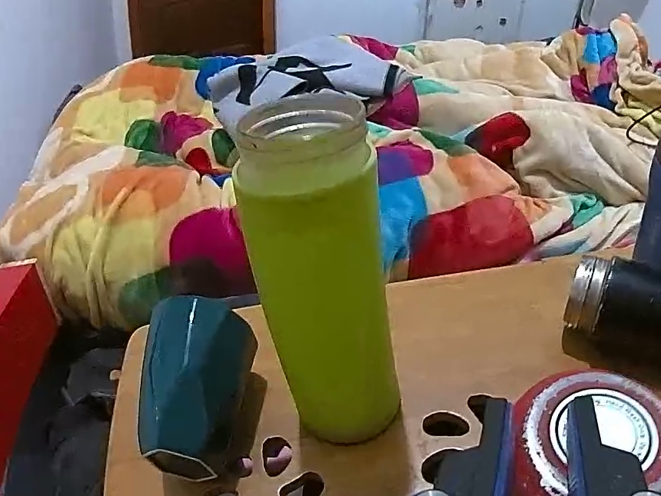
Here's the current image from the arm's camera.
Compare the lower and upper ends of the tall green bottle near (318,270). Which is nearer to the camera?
upper
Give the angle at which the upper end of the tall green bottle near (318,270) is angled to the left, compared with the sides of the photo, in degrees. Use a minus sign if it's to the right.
8
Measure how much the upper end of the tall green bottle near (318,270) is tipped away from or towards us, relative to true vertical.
2 degrees away
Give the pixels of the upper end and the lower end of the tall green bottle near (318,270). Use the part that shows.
(303,94) and (354,442)
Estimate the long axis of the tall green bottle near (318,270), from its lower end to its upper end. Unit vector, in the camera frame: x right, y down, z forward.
x=-0.10, y=-0.83, z=-0.54
